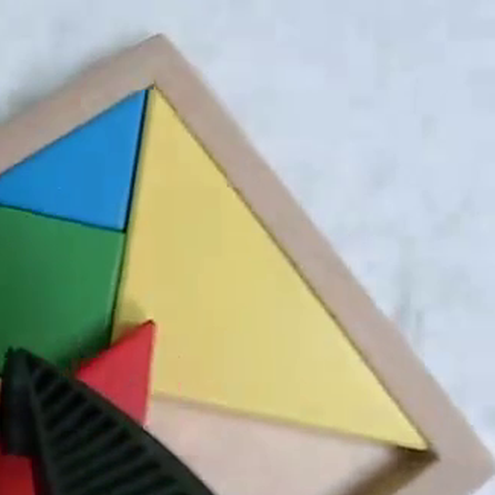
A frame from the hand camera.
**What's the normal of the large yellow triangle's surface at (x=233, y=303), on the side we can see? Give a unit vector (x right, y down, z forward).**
x=0.40, y=-0.21, z=-0.89

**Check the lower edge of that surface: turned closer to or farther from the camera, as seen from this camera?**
Closer

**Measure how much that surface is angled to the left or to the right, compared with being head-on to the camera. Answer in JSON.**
{"direction": "right", "degrees": 23}

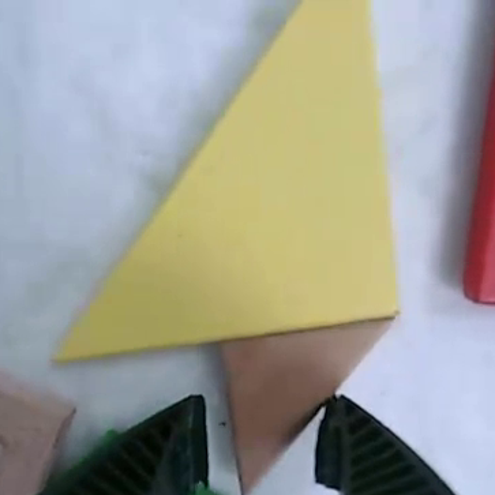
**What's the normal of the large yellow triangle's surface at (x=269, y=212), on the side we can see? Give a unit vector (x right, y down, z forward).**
x=-0.04, y=0.10, z=-0.99

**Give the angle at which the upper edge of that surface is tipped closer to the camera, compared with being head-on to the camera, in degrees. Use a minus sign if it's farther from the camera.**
2

